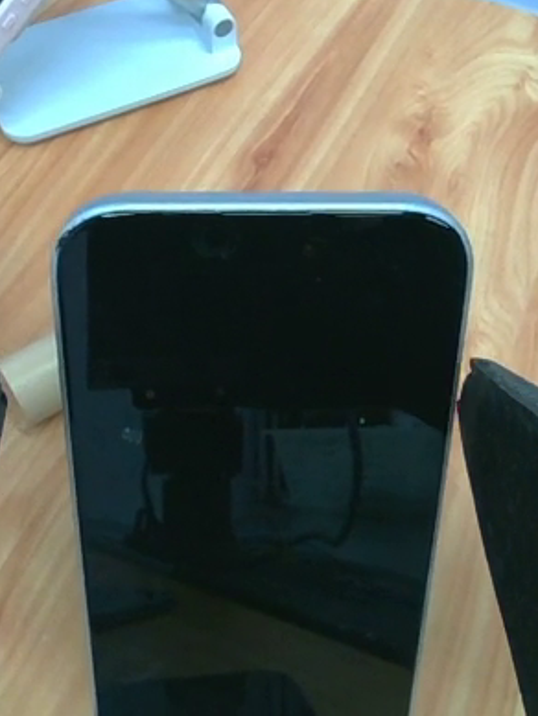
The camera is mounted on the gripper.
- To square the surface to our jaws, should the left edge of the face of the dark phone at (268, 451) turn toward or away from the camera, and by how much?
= turn it 1° toward the camera
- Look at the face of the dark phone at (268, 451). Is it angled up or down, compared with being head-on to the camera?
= down
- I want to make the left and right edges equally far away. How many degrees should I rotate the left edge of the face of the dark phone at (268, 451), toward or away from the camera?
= turn it 1° away from the camera
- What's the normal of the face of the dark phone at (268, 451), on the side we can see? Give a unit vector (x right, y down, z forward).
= x=0.02, y=0.47, z=-0.88
